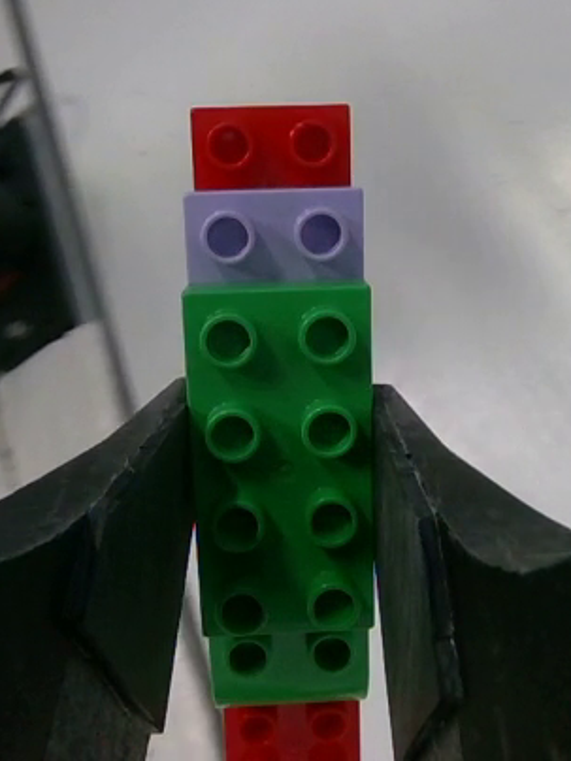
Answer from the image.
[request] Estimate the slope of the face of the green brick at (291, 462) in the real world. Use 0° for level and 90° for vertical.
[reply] 42 degrees.
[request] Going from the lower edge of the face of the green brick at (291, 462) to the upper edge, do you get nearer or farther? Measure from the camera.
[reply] Nearer.
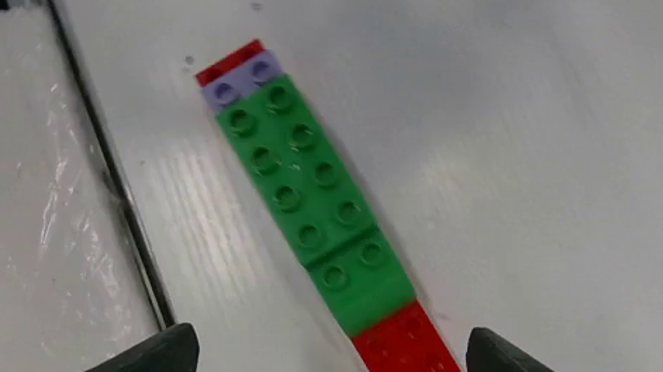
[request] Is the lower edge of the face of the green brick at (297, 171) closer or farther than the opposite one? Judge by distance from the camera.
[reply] Closer.
